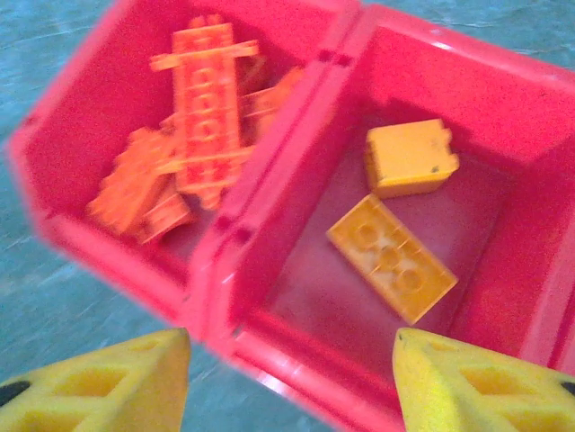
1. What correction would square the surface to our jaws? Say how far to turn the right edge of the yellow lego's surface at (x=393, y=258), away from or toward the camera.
Turn it 6 degrees away from the camera
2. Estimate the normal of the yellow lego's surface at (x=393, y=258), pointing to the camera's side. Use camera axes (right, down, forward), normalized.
[-0.12, -0.21, -0.97]
